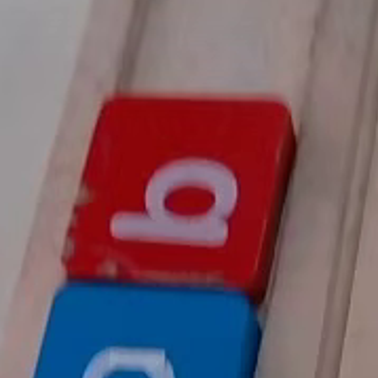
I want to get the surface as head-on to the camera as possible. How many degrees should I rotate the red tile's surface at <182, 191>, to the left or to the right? Turn it 17° right.
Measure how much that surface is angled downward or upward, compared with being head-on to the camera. 30° up.
